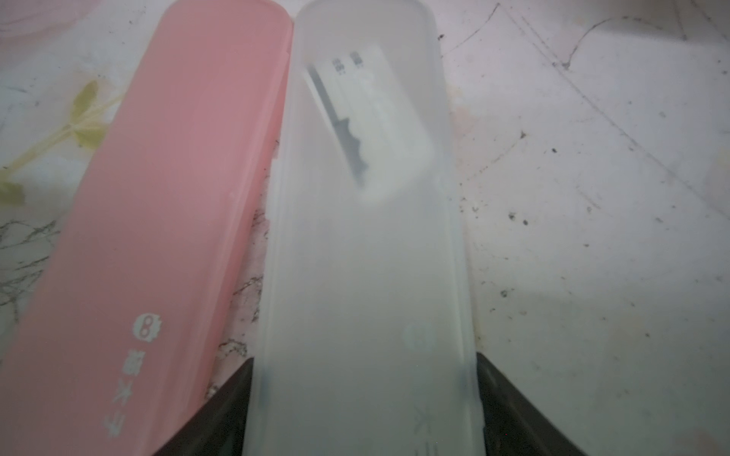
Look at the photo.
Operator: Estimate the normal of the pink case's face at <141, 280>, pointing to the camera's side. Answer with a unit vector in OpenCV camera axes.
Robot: [-0.01, -0.26, -0.97]
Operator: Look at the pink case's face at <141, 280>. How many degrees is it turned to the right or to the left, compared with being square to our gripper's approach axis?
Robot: 2 deg left
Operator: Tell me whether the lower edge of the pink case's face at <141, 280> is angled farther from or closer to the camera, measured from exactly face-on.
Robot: closer
